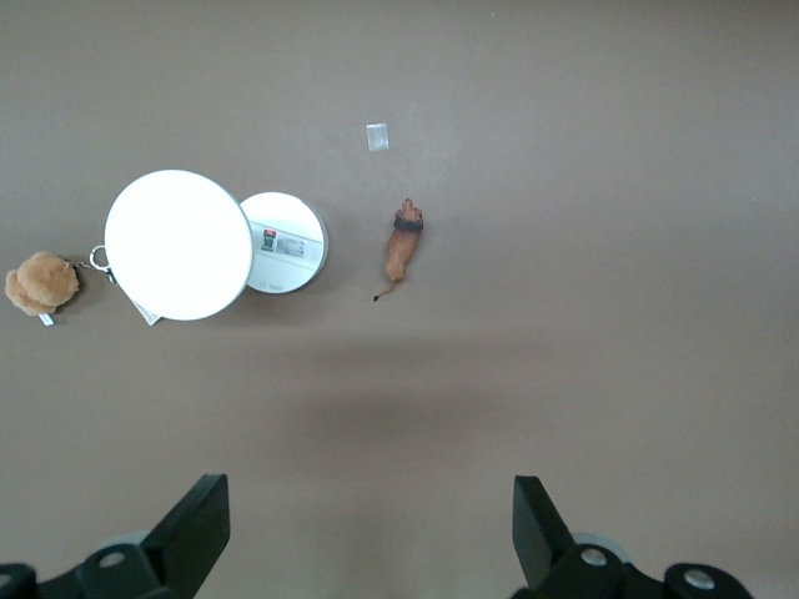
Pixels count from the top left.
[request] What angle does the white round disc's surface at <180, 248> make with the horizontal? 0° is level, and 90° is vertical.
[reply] 1 deg.
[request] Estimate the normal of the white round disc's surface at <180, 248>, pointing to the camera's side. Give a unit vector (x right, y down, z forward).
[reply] [-0.01, 0.15, -0.99]
